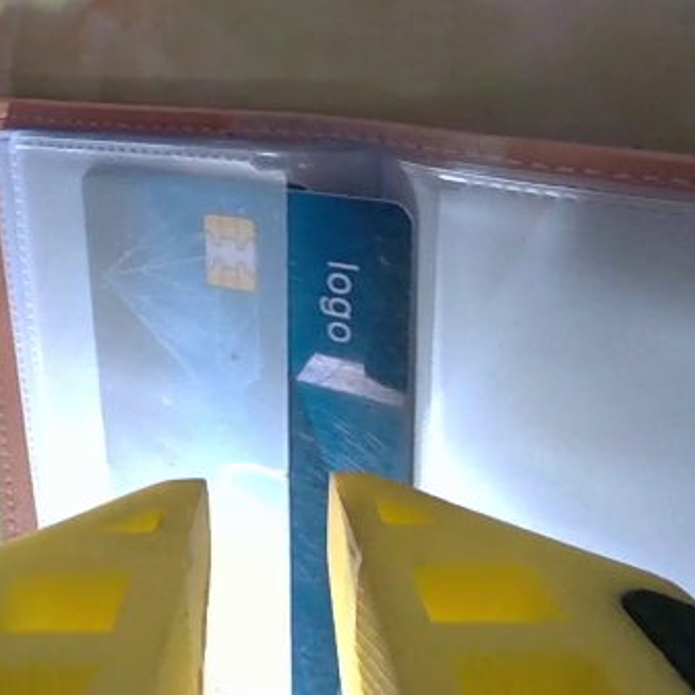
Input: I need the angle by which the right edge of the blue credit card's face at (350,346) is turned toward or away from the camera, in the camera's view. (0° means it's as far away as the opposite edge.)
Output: 26 deg toward
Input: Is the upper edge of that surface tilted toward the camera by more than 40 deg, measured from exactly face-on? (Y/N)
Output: N
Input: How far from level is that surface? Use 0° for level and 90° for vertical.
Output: 2 deg
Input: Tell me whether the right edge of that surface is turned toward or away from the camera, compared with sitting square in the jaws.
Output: toward
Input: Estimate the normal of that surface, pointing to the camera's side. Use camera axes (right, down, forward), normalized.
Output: (-0.41, 0.36, -0.84)
